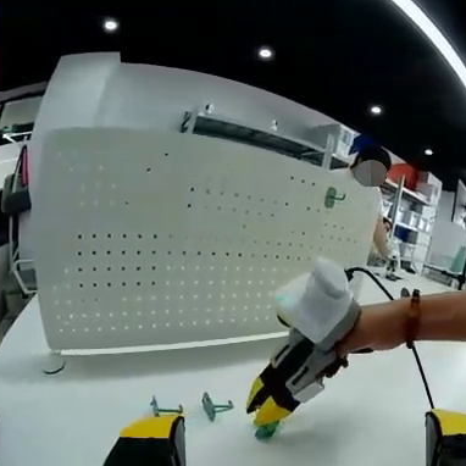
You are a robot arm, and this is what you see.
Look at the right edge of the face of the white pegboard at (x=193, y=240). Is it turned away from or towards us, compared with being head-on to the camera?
Away
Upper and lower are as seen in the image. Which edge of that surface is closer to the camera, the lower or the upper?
Upper
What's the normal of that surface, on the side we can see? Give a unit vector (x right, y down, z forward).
(0.34, 0.14, -0.93)
